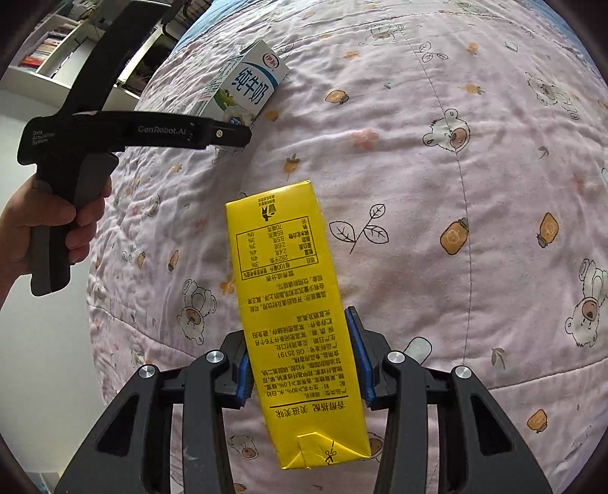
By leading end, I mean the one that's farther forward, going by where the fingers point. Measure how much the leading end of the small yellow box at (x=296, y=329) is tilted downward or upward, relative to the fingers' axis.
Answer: up by 61 degrees
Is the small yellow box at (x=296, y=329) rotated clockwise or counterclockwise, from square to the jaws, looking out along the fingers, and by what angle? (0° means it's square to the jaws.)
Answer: CCW by 12 degrees
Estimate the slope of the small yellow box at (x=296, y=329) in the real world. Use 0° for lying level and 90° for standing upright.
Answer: 0 degrees
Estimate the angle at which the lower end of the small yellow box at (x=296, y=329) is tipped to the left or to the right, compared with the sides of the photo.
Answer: right by 11 degrees
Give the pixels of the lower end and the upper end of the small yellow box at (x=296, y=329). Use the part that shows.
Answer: (x=326, y=468) and (x=272, y=186)
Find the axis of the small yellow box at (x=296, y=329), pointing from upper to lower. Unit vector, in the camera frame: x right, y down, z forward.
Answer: (0.19, 0.95, -0.27)
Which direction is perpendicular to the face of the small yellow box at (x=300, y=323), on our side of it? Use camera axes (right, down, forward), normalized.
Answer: (-0.08, -0.25, -0.96)
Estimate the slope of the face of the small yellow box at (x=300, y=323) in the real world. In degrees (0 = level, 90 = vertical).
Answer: 21 degrees
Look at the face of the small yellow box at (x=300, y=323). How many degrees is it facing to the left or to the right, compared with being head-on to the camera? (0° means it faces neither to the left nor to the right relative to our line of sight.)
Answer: left by 5 degrees
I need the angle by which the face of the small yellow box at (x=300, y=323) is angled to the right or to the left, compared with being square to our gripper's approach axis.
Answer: left by 6 degrees
